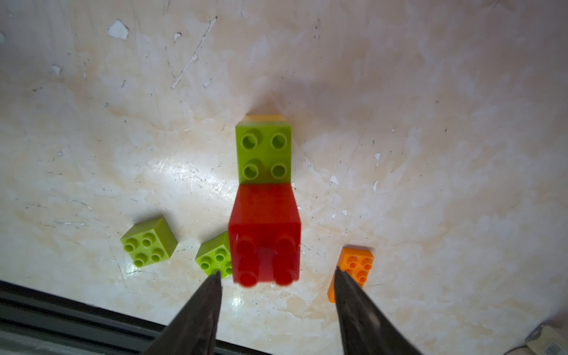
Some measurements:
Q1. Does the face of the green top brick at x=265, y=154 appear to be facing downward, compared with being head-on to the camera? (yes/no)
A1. yes

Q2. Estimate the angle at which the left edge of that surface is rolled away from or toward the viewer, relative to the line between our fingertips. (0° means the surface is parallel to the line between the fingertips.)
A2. 1 degree toward

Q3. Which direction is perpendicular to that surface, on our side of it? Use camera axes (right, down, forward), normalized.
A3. x=0.04, y=0.33, z=-0.94

